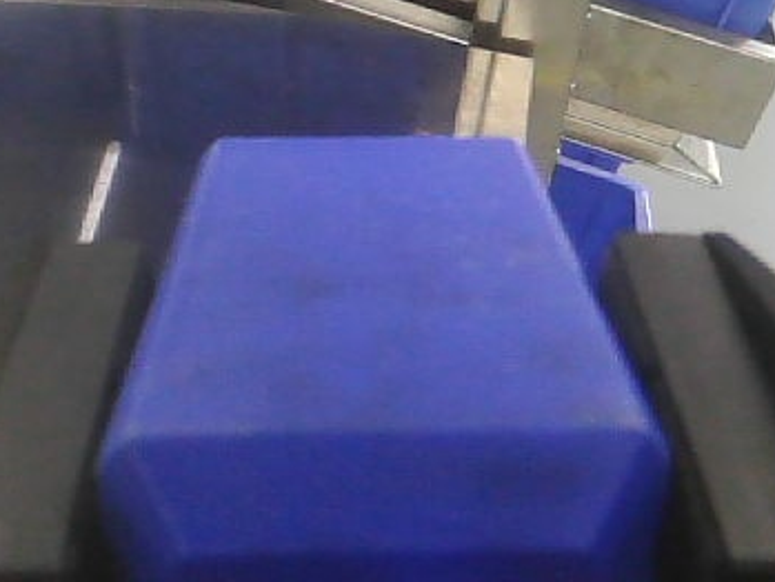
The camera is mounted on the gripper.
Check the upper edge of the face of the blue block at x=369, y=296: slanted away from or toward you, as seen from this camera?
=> away
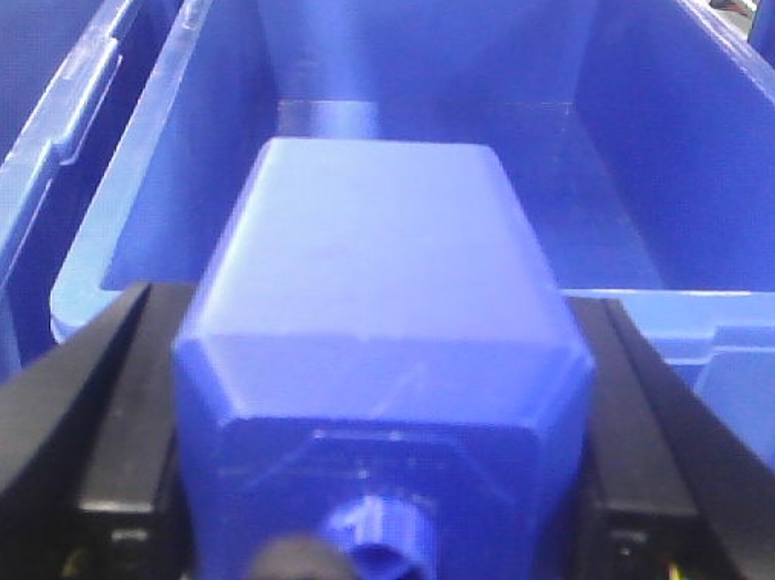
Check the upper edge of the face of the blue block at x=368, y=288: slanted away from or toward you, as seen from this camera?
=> away
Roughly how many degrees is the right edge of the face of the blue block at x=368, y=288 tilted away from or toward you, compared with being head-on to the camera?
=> 1° away
